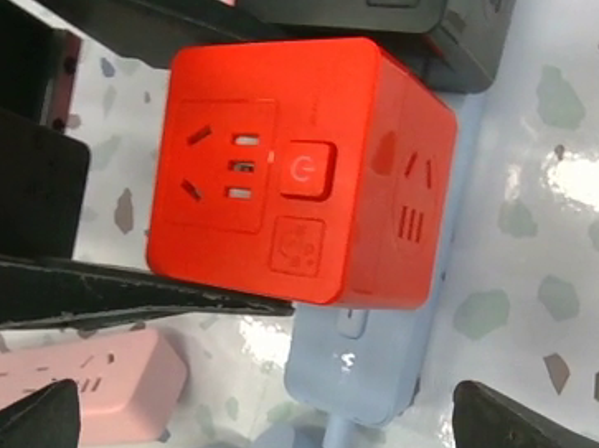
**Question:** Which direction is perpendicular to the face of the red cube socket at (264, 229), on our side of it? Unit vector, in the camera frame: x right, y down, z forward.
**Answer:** x=-0.48, y=-0.11, z=-0.87

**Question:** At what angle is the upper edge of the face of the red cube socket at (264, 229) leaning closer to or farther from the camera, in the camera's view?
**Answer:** farther by 7 deg

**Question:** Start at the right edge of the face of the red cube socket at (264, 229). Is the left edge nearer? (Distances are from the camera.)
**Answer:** nope

